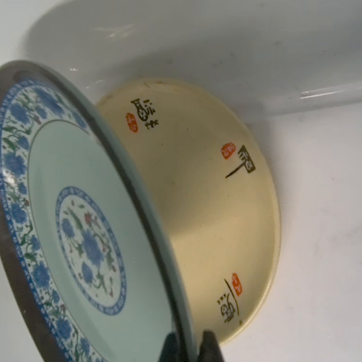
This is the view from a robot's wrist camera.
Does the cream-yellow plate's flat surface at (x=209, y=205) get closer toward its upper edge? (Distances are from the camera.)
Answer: yes
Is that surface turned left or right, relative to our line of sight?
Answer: left
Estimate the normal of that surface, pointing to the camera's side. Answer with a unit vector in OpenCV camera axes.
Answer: (-0.44, 0.19, -0.88)
